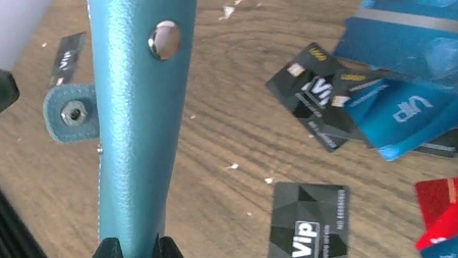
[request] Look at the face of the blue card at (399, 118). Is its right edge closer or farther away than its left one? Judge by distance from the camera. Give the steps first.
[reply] Normal (right, down, forward): [-0.44, -0.35, -0.83]
Result: closer
